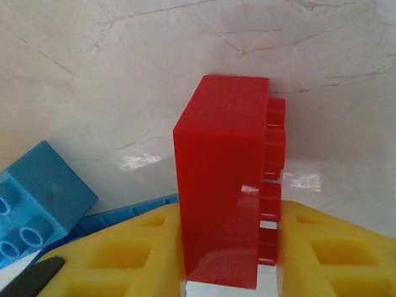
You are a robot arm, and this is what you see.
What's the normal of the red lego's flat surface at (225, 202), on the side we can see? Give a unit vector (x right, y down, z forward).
x=-0.20, y=0.55, z=-0.81

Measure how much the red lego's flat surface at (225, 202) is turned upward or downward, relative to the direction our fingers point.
up by 2°

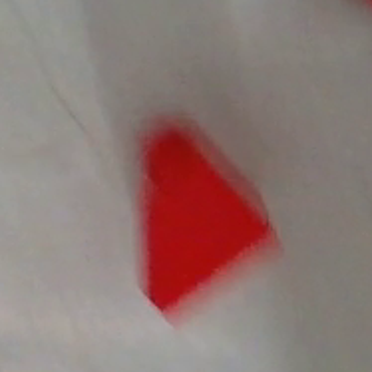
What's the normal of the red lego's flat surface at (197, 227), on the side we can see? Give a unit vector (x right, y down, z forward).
x=0.04, y=0.29, z=-0.96

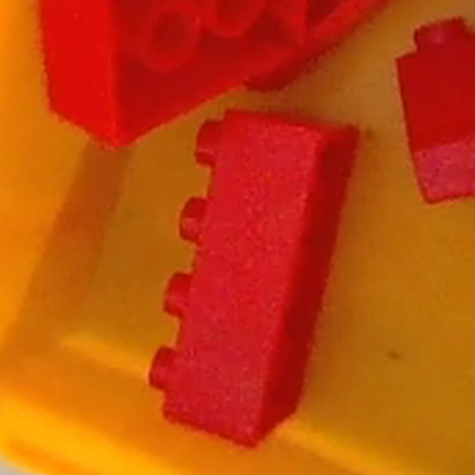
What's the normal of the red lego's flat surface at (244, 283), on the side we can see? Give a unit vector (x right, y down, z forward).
x=-0.25, y=0.10, z=-0.96

